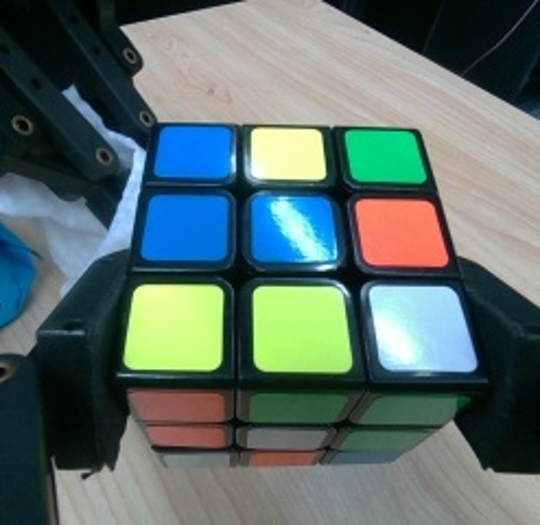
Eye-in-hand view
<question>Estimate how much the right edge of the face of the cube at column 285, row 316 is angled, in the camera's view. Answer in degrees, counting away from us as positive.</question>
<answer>7</answer>
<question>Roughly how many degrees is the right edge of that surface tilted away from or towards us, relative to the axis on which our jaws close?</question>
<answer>0°.</answer>
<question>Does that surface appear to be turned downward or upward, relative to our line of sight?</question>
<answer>Upward.</answer>
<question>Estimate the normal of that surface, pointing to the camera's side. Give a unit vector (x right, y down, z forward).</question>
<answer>(0.08, -0.56, -0.83)</answer>
